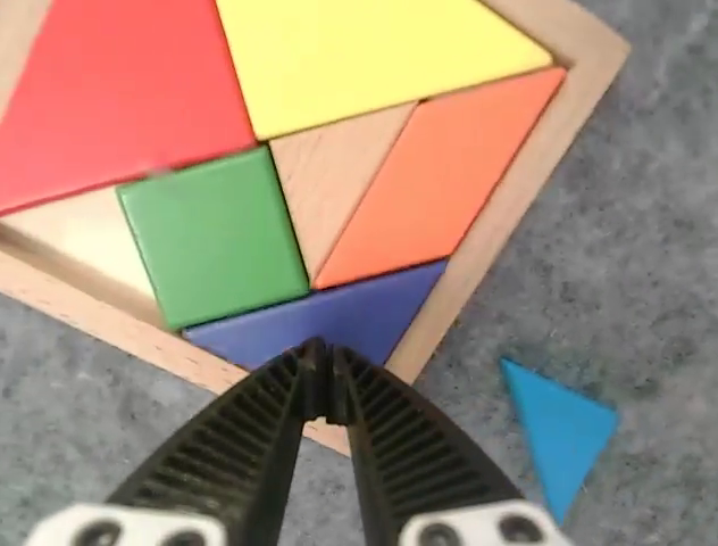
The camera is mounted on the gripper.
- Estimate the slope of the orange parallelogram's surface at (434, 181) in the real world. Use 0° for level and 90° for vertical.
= 1 deg
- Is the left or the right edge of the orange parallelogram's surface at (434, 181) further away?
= right
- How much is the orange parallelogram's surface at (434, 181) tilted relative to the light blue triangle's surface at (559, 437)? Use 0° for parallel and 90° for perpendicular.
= 7 deg
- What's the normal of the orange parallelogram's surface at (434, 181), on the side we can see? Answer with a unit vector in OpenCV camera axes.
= (0.08, 0.23, -0.97)
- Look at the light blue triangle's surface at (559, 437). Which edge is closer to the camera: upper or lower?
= upper
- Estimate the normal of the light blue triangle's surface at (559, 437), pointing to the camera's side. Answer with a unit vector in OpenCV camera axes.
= (0.02, 0.14, -0.99)
